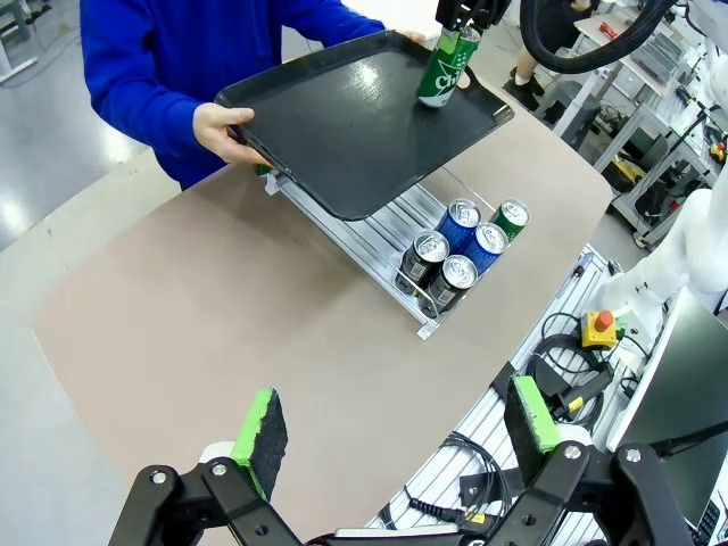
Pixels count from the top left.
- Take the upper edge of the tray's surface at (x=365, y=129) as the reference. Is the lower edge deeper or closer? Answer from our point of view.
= Closer.
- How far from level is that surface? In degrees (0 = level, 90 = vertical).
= 2°.
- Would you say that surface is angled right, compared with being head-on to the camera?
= Yes.
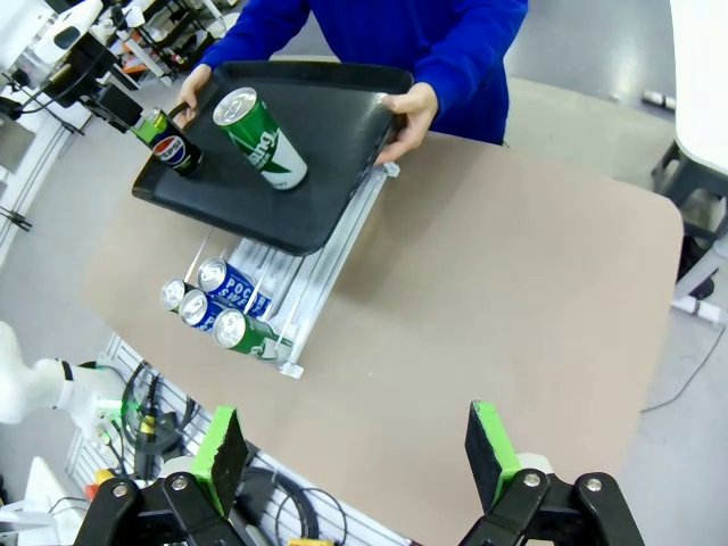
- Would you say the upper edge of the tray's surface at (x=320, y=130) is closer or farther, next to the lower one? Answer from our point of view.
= Farther.
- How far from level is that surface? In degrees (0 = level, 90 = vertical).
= 2°.
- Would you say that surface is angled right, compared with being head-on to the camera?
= No.
